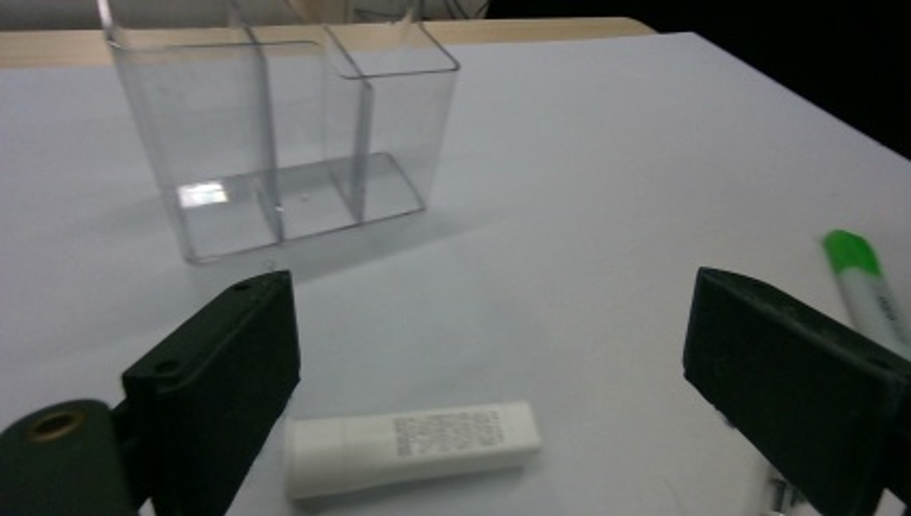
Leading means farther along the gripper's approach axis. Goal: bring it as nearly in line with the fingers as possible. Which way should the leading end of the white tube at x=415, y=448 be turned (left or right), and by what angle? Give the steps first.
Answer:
Ends: right x=539, y=433; left x=284, y=464
Axis, left to right (right, down, forward): (0.95, 0.01, 0.32)
Fingers: (0.00, -0.30, 0.95)
Result: turn it left by 72 degrees
